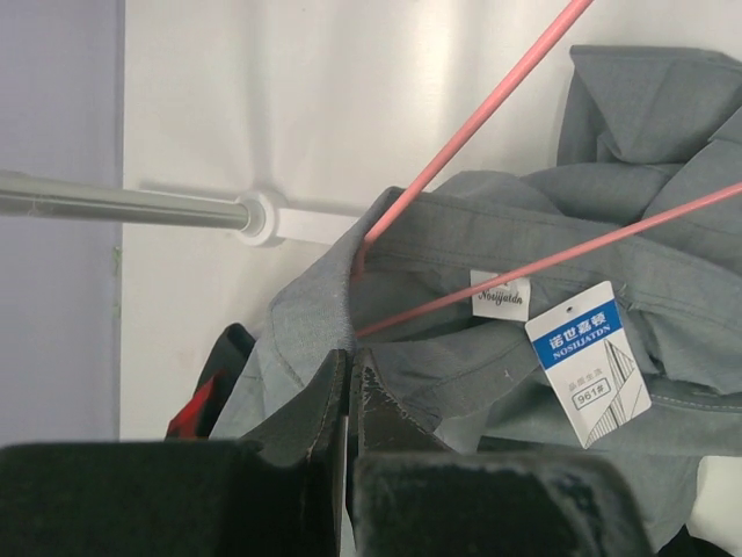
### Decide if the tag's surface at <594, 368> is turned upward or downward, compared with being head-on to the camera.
Down

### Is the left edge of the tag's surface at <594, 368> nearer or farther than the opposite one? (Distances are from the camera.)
Nearer

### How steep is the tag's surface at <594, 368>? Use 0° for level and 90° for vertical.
33°

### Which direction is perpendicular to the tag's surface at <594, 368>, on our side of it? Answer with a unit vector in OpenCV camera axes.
(0.13, 0.21, -0.97)

